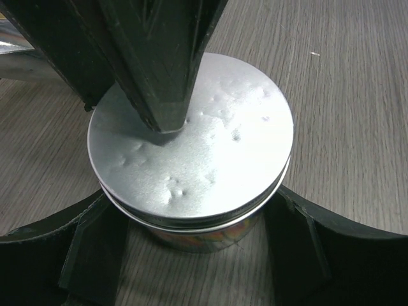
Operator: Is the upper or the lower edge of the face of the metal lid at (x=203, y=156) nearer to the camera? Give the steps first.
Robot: Normal (right, down, forward): [-0.05, -0.50, -0.87]
Result: Lower
